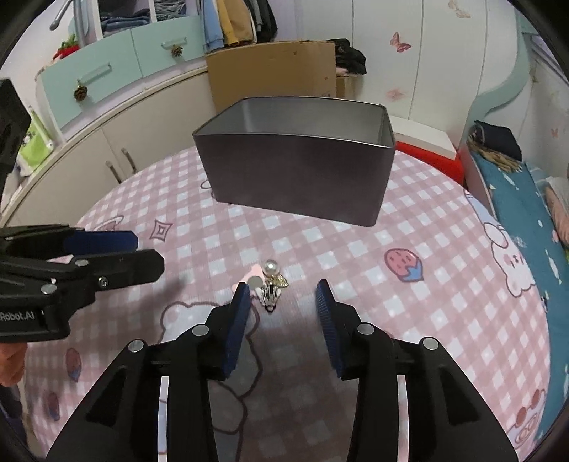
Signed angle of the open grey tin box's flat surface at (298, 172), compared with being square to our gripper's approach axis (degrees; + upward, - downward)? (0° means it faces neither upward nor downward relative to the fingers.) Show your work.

Normal (right, down, forward): (-0.30, 0.74, -0.60)
Fingers: (-0.02, -0.23, 0.97)
Result: -38

